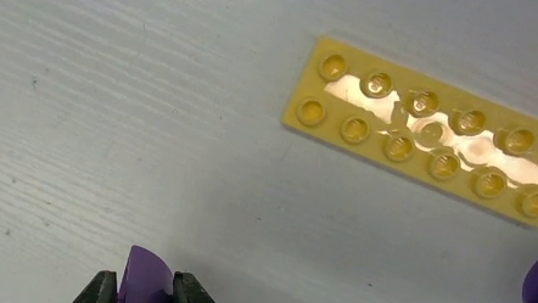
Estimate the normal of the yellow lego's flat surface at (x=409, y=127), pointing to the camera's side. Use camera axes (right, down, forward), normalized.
[0.02, 0.17, -0.99]
